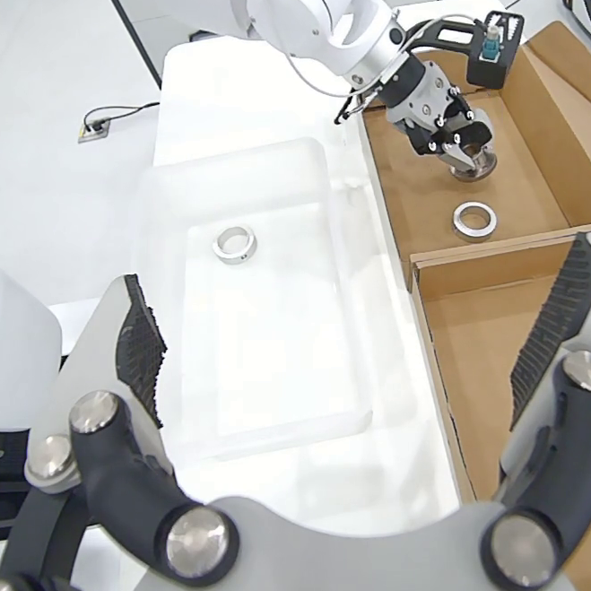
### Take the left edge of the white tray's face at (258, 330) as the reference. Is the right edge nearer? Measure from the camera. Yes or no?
yes

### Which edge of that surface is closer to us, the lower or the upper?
lower

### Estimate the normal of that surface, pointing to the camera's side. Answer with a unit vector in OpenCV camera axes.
[-0.21, -0.43, -0.88]

